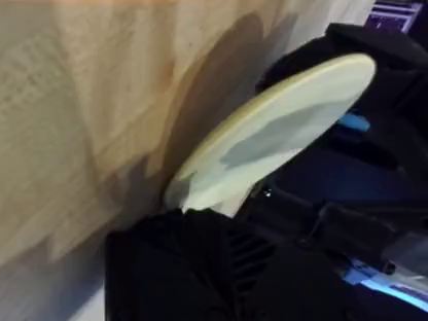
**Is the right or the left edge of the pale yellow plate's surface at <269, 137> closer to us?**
the left edge

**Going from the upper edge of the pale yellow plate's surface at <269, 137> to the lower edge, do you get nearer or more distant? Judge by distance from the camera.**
more distant

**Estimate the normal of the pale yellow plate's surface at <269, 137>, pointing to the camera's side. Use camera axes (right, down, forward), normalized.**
(0.56, 0.78, -0.29)

